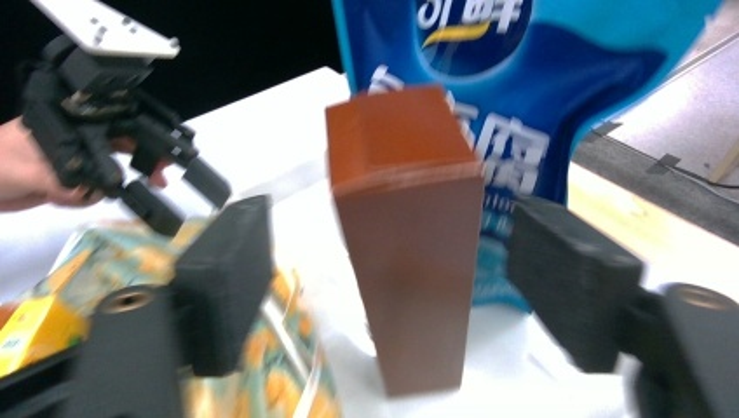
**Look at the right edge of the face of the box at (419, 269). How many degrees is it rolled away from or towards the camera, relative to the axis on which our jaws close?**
away by 5 degrees

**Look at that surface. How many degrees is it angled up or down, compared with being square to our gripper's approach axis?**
down by 26 degrees

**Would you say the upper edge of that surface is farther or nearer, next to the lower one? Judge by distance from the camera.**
nearer

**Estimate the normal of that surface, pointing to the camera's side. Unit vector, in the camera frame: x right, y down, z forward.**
[0.09, 0.69, -0.72]

